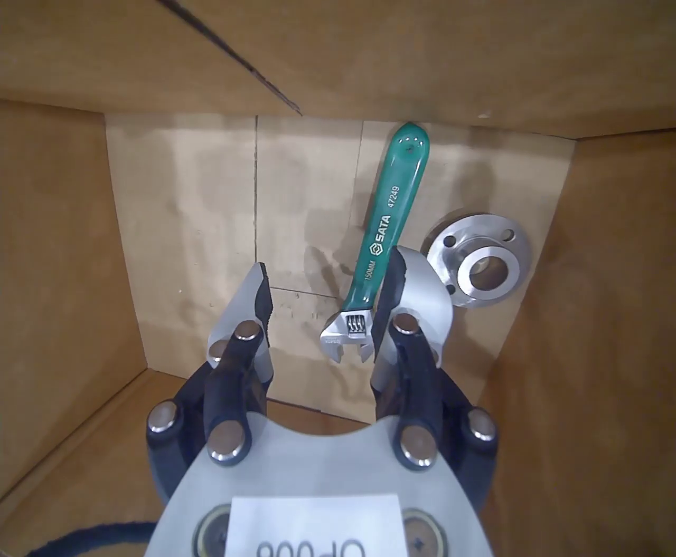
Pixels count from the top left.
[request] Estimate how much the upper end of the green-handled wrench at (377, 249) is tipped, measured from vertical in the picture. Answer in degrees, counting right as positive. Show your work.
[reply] Ends: upper (419, 125); lower (337, 362)
Result: 19
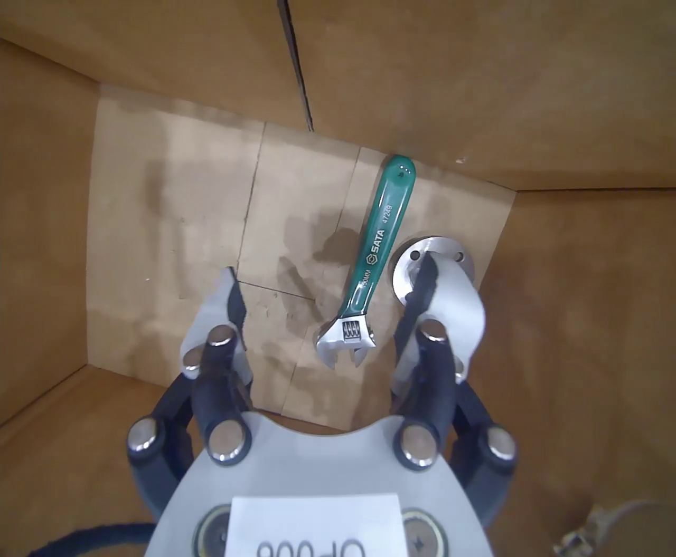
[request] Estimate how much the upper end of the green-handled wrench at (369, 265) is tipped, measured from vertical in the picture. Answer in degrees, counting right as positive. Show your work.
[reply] Ends: upper (403, 156); lower (335, 369)
Result: 18
